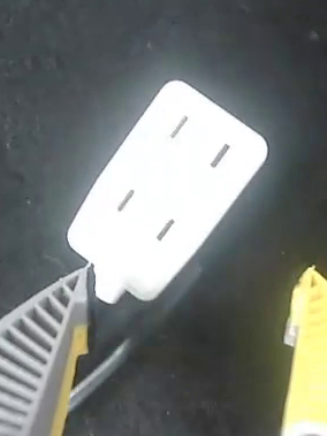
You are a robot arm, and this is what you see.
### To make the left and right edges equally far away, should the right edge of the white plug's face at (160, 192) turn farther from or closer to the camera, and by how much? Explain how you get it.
Normal (right, down, forward): [-0.12, -0.07, -0.99]
Result: turn it 7 degrees farther from the camera

